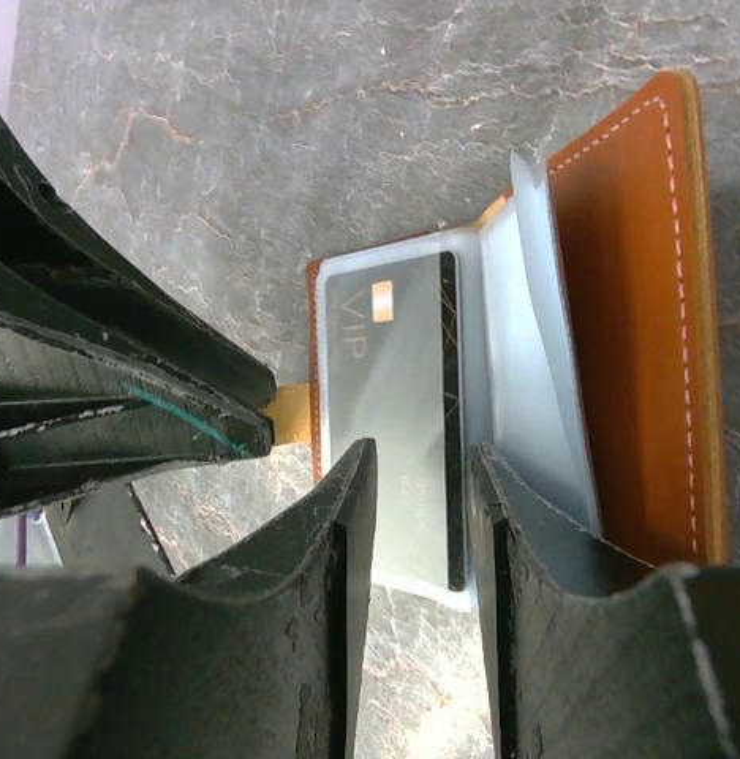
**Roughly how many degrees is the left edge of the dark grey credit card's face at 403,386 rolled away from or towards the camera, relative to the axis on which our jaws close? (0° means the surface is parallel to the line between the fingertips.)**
40° away from the camera

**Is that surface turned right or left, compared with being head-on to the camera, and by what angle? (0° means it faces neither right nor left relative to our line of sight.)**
42° left

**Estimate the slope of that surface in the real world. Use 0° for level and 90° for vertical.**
5°

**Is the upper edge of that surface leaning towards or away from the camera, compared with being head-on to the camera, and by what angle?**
6° towards the camera

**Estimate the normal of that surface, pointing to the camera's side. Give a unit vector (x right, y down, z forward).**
(-0.71, 0.06, -0.70)

